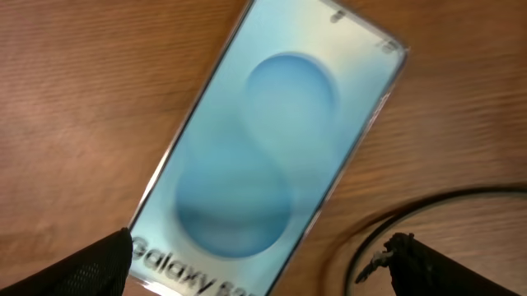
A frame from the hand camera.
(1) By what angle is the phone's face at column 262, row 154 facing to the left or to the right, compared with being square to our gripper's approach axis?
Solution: 3° right
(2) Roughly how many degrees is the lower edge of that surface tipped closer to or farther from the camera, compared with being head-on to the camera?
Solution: 6° farther
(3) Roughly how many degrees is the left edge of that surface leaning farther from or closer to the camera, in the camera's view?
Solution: 3° closer
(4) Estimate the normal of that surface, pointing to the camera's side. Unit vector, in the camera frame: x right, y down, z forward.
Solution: (0.06, 0.09, -0.99)
